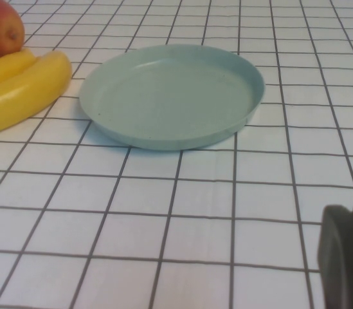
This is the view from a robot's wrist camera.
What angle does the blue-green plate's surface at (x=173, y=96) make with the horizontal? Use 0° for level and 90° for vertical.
1°
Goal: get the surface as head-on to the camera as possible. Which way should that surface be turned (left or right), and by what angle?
turn it 6° right
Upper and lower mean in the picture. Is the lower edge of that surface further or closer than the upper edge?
closer
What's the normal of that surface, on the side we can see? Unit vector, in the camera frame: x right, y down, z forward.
[-0.06, -0.75, -0.66]
